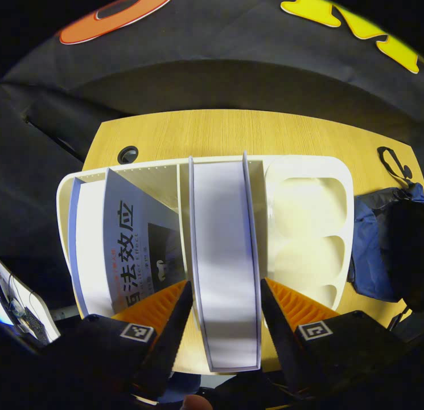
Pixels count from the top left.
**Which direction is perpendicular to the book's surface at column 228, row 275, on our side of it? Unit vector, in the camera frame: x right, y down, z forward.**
[-0.09, -0.24, -0.97]

